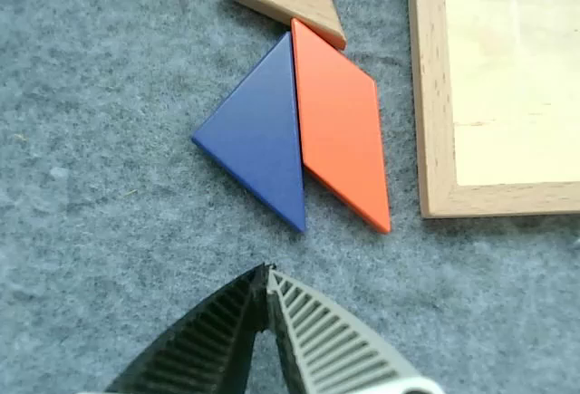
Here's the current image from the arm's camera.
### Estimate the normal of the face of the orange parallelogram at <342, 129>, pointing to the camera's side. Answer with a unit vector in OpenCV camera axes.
[0.03, -0.14, -0.99]

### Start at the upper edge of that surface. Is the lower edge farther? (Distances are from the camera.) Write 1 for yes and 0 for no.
0

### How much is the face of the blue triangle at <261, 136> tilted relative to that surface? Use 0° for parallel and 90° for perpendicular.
2 degrees

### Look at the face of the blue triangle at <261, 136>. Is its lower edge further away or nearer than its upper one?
nearer

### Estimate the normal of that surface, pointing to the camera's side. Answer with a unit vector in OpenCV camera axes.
[0.00, -0.16, -0.99]

